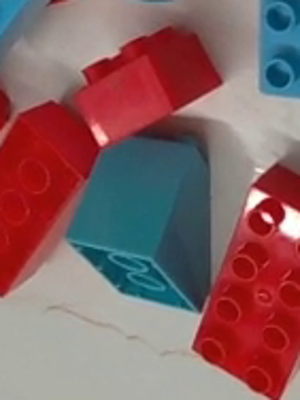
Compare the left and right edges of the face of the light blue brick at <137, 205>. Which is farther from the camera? The left edge.
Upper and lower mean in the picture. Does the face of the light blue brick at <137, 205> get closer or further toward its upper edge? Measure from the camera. Further.
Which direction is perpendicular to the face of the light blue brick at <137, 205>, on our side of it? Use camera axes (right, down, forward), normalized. x=-0.34, y=-0.45, z=-0.83
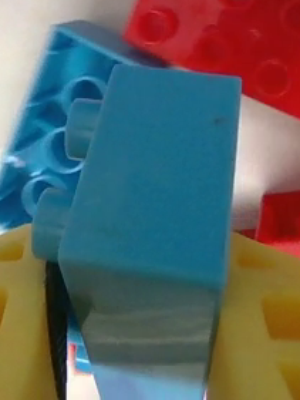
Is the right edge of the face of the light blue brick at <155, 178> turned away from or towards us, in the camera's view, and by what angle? Towards us by 1°.
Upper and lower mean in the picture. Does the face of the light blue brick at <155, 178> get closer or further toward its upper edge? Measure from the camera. Further.
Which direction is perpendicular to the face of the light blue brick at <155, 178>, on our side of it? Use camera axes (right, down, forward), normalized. x=-0.02, y=-0.53, z=-0.85
